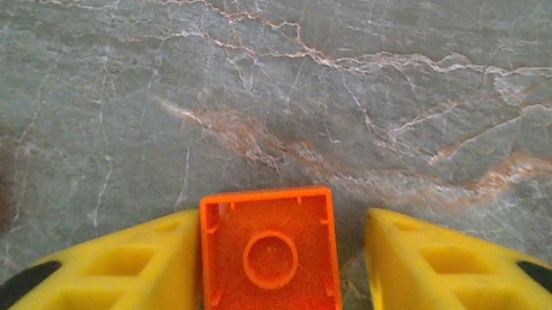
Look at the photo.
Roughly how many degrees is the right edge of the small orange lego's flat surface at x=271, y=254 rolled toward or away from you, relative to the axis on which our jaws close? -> Toward me by 1 degree
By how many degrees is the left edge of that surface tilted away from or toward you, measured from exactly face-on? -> Away from me by 4 degrees
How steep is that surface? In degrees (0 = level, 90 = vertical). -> 2 degrees
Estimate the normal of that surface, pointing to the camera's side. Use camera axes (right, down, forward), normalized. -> x=-0.05, y=0.03, z=-1.00
